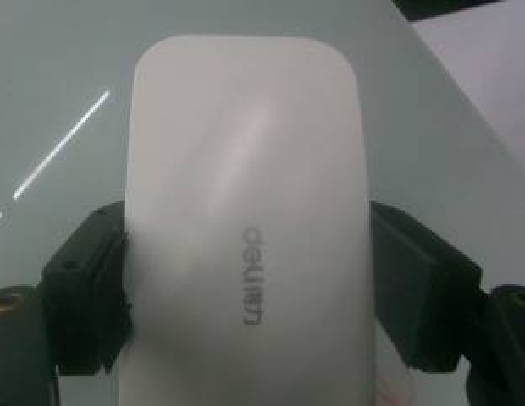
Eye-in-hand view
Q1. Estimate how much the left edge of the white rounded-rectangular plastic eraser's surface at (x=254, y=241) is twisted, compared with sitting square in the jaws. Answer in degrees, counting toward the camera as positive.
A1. 0

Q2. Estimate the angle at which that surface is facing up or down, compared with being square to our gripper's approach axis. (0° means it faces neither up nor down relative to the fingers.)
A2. 26 deg up.

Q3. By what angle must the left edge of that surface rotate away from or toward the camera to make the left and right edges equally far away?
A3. Turn it 7 deg away from the camera.

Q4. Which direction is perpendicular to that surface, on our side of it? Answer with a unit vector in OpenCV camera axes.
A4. [0.14, -0.16, -0.98]

